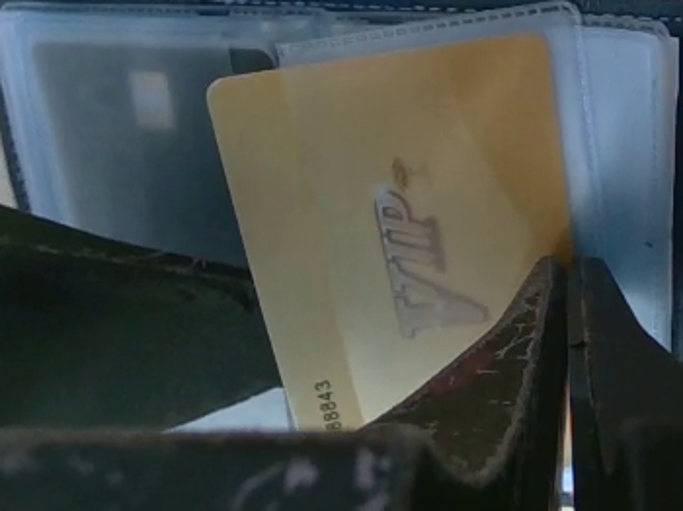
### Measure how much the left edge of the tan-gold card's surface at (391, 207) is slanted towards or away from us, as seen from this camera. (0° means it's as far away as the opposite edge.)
away from us by 13°

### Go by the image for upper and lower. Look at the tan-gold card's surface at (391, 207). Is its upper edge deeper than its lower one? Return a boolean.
false

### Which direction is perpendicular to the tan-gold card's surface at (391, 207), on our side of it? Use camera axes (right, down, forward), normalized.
[-0.25, 0.45, -0.86]

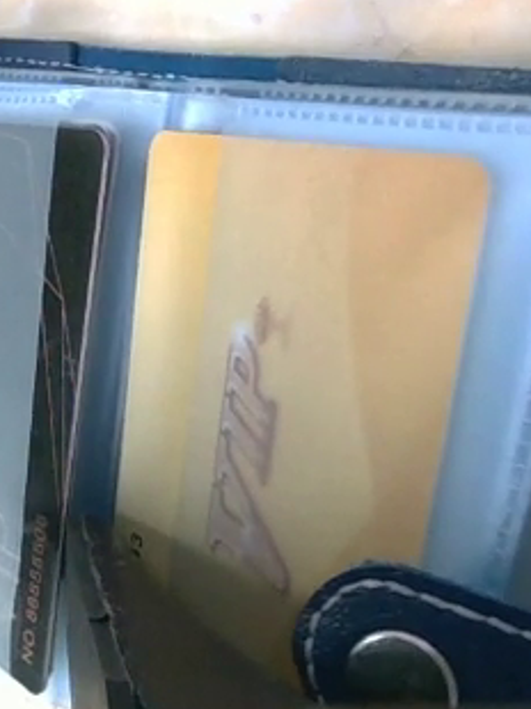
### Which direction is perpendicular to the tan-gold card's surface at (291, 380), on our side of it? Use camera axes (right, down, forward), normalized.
[-0.61, 0.04, -0.79]

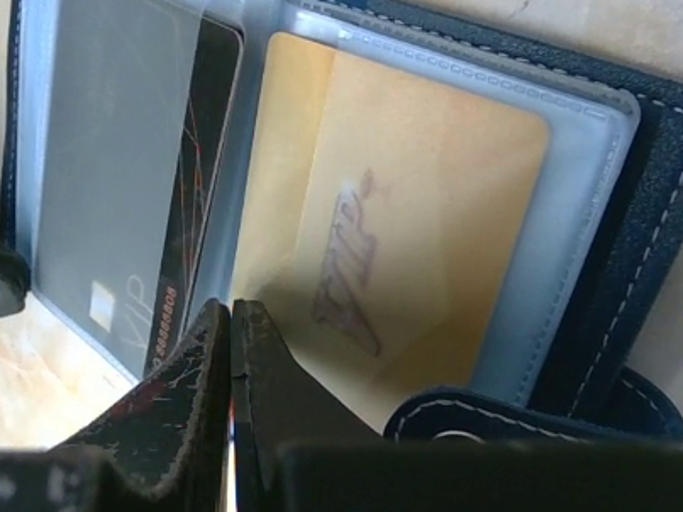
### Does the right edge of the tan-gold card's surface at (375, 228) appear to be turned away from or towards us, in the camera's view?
towards us

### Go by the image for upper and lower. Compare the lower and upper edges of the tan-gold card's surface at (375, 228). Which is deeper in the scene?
the lower edge

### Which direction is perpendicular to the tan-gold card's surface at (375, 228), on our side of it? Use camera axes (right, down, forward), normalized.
[-0.53, 0.23, -0.82]

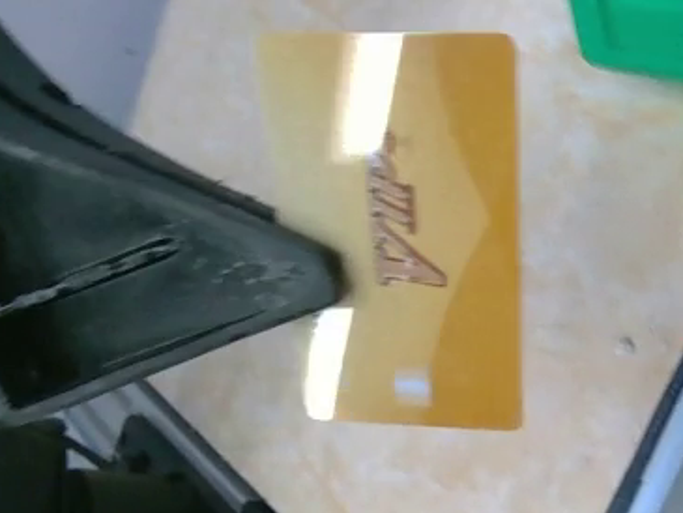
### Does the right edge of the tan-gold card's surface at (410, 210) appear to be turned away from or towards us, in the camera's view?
towards us

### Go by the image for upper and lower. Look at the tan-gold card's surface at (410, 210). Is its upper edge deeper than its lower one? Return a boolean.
false

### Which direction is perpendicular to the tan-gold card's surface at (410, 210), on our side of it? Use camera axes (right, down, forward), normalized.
[-0.31, 0.22, -0.93]

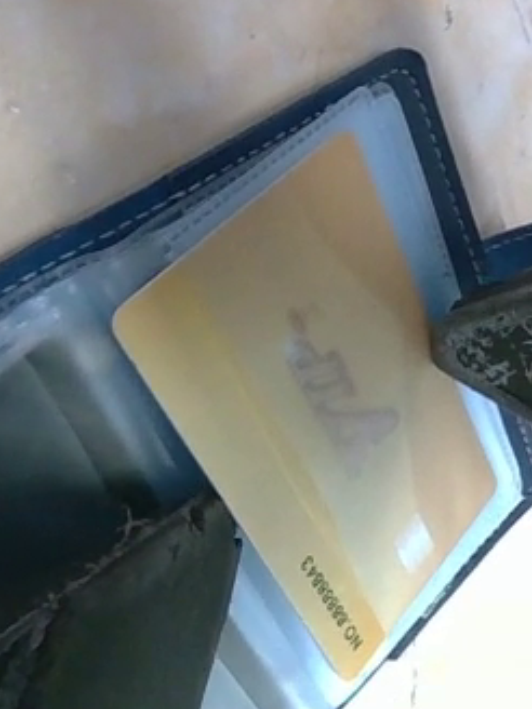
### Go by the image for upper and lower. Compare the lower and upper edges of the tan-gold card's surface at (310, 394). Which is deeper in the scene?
the lower edge

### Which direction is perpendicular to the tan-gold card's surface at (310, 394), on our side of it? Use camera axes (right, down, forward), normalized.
[0.59, 0.13, -0.79]

